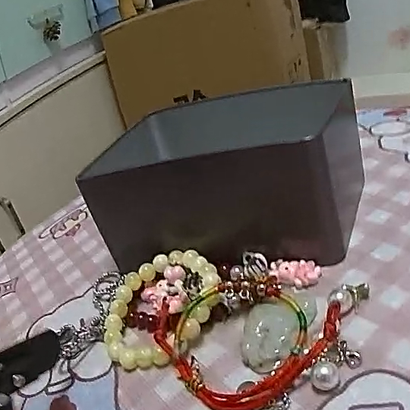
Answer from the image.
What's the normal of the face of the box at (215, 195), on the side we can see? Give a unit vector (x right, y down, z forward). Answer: x=-0.37, y=0.52, z=-0.77
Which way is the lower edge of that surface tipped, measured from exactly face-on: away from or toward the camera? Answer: Away from the camera
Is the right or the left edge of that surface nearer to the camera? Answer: The right edge
